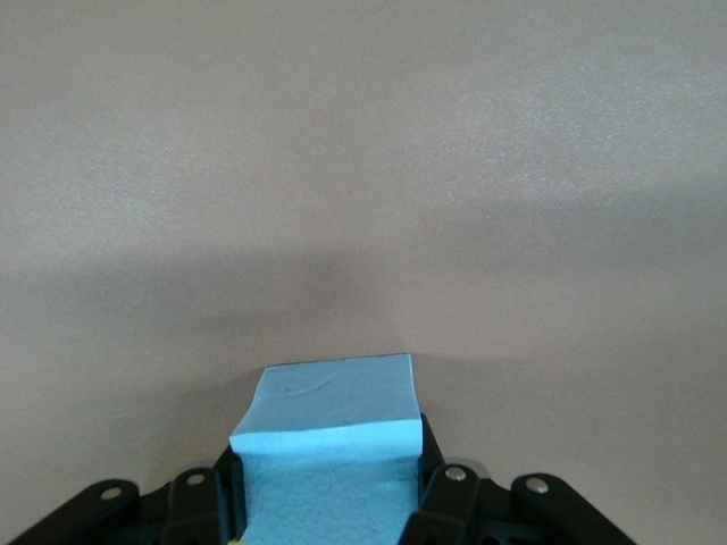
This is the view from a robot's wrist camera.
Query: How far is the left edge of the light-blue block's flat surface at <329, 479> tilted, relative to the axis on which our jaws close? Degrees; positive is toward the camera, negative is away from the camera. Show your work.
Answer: Normal (right, down, forward): x=-0.01, y=0.03, z=-1.00
Line between the fingertips: x=1.00, y=-0.01, z=0.00
Result: -1
